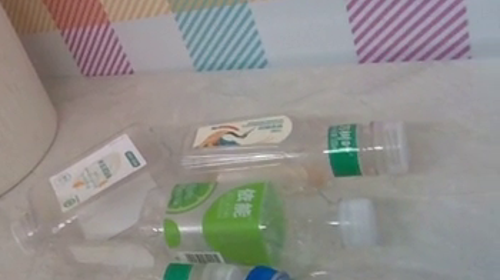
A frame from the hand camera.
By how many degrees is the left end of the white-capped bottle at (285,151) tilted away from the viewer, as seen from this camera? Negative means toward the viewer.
5
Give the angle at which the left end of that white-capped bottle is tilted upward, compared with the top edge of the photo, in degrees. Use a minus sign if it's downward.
0
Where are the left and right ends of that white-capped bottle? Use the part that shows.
(179,151) and (407,151)
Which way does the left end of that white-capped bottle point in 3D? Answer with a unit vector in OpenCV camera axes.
(-0.99, 0.01, 0.14)
